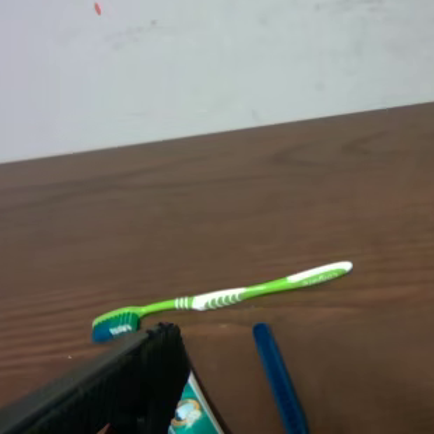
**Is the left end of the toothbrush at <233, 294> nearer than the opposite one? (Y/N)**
N

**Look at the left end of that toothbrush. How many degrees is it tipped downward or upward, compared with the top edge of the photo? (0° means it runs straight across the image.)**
12° down

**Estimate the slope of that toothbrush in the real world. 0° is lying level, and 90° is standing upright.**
1°

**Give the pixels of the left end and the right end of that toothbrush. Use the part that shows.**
<91, 323> and <353, 270>

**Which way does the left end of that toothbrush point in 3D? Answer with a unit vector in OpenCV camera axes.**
x=-0.97, y=0.17, z=0.19

